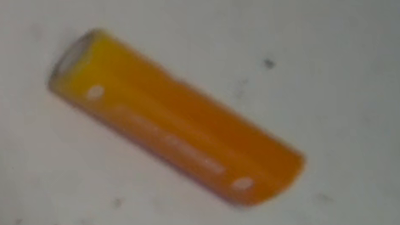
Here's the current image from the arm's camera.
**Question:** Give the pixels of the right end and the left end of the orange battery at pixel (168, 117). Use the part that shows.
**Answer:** (280, 192) and (67, 50)

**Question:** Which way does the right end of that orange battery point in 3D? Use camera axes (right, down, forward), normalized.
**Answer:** x=0.68, y=0.60, z=0.42

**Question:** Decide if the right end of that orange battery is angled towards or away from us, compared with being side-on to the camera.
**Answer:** Away

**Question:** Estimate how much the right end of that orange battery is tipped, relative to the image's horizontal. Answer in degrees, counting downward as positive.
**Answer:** 34

